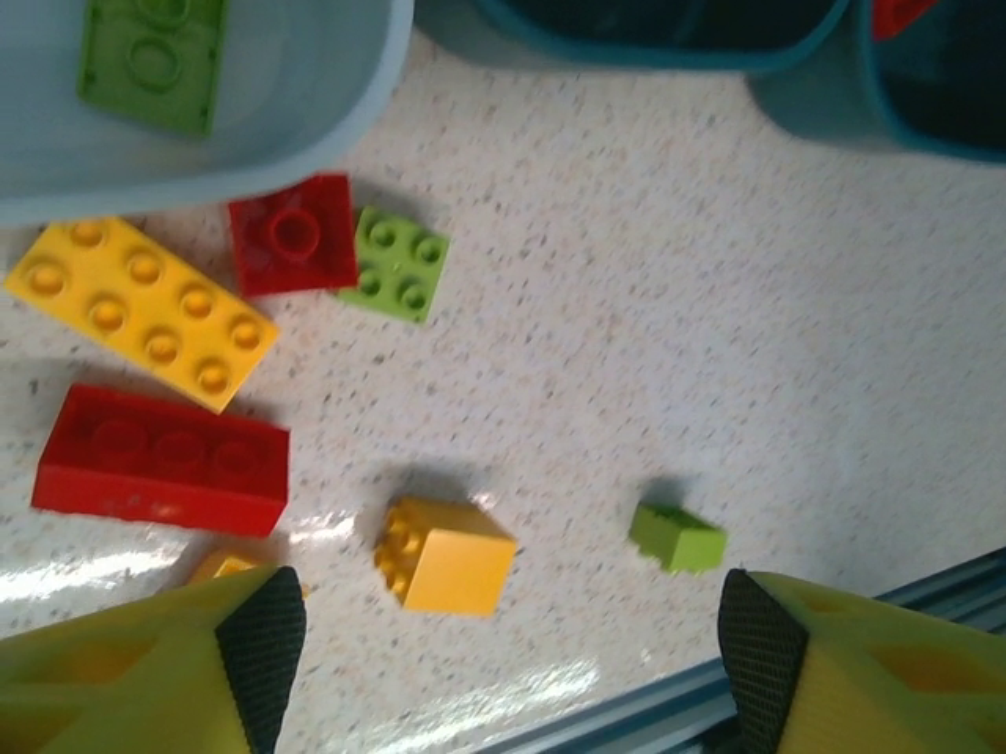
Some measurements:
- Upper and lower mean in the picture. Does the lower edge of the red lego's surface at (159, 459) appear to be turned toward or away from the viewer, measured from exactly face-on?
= toward
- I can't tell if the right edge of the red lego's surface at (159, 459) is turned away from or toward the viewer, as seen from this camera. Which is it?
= away
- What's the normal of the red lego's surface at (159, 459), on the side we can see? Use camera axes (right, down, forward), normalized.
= [0.52, -0.72, -0.46]
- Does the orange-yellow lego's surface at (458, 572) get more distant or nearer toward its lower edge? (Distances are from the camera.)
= more distant
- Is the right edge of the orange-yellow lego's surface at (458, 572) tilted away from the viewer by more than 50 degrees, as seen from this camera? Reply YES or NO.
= NO
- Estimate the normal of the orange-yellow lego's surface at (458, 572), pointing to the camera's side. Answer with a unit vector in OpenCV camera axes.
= [0.45, 0.22, -0.87]
